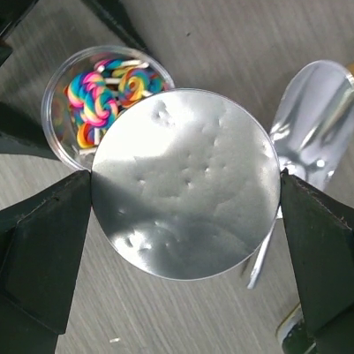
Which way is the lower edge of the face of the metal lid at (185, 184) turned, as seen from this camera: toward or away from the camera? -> away from the camera
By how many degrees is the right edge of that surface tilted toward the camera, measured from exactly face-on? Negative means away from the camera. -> 2
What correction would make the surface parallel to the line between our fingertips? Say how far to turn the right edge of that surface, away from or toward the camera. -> turn it 1 deg away from the camera
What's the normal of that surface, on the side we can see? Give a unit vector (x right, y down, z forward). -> [-0.06, 0.16, -0.98]
